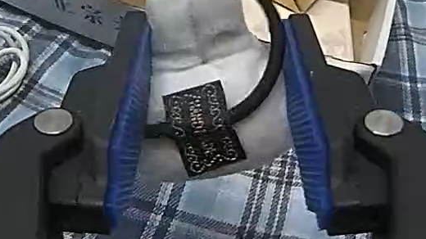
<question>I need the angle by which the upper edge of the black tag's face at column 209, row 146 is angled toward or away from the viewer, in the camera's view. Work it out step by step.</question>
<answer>Normal (right, down, forward): (0.03, 0.56, -0.83)
Result: 37° toward the viewer</answer>
